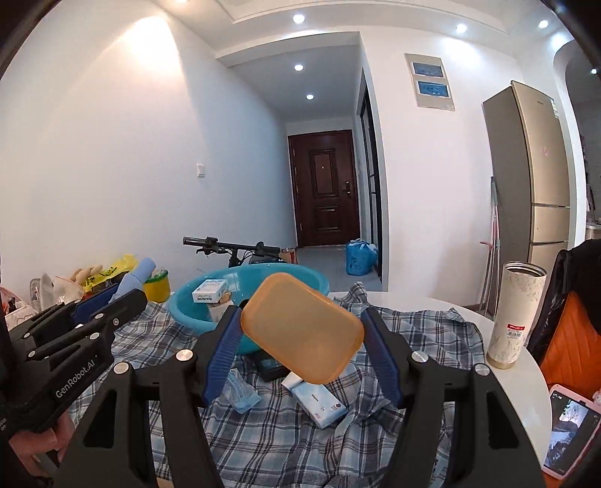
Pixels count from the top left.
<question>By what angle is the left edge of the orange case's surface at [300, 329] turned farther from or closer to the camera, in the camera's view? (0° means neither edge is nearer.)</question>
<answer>Farther by 12°.</answer>
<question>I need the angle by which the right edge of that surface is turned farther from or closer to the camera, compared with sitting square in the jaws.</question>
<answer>Closer by 13°.</answer>
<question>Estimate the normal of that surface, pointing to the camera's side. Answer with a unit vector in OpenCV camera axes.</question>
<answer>(-0.21, -0.42, -0.88)</answer>
